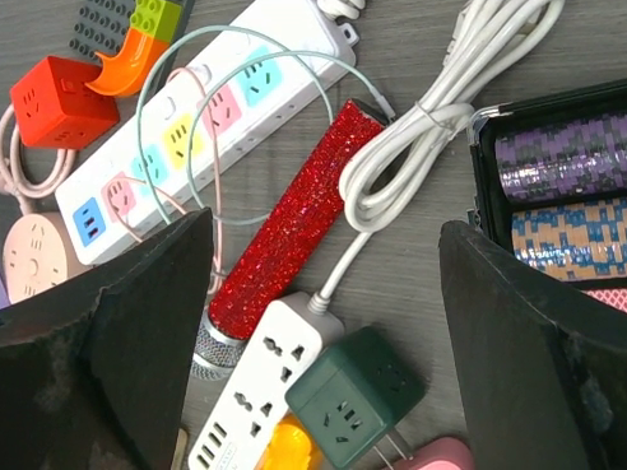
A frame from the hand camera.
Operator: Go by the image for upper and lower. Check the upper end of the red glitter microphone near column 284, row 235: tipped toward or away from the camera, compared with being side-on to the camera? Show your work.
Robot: Ends: upper column 366, row 104; lower column 197, row 377
Axis, lower to upper (right, down, forward): [0.50, -0.79, -0.35]
Result: toward
